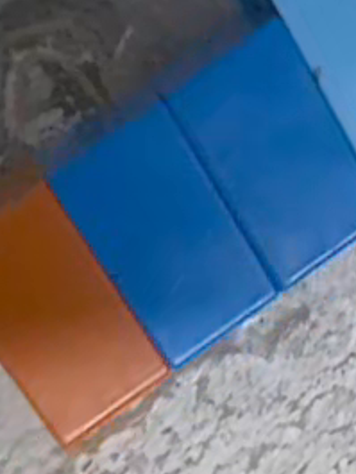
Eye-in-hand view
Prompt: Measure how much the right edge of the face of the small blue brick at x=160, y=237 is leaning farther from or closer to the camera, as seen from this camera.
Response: Farther from the camera by 2 degrees

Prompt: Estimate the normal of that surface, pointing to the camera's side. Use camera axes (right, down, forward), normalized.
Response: [0.05, -0.01, -1.00]

